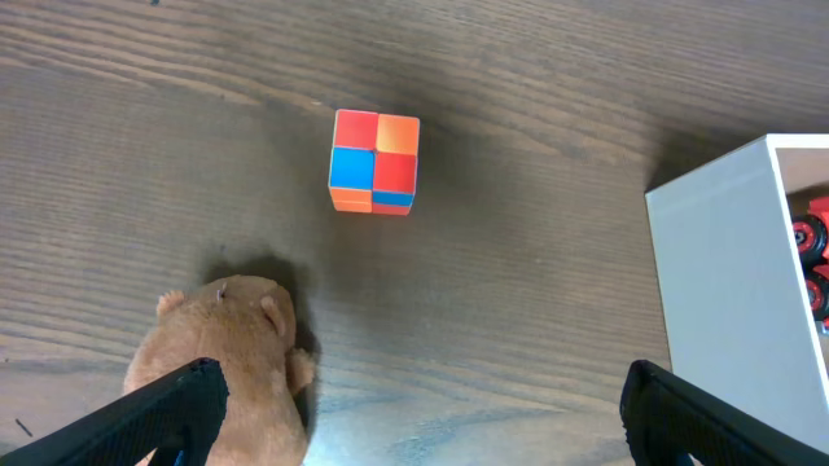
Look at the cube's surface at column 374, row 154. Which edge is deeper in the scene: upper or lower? Upper
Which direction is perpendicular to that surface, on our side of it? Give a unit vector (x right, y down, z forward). [0.10, -0.19, -0.98]
